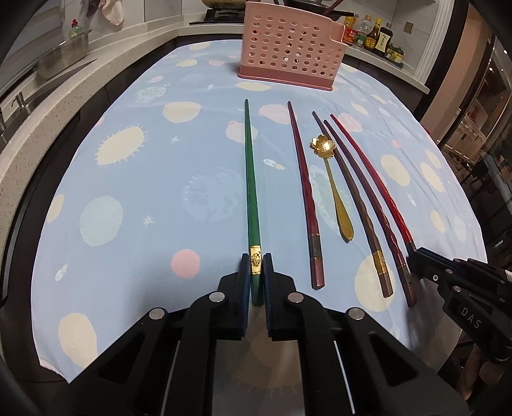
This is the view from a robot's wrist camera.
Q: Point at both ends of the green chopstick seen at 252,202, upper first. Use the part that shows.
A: 246,99 and 258,306
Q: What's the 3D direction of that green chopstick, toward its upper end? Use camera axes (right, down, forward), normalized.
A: x=-0.06, y=-0.85, z=0.53
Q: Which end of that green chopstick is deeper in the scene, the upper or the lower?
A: upper
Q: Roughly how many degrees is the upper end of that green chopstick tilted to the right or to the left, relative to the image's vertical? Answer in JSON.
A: {"direction": "left", "degrees": 4}
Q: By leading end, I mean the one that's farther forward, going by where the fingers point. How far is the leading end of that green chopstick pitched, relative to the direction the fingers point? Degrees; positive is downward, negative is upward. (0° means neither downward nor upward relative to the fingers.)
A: -43
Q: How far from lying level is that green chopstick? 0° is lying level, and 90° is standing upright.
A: 1 degree
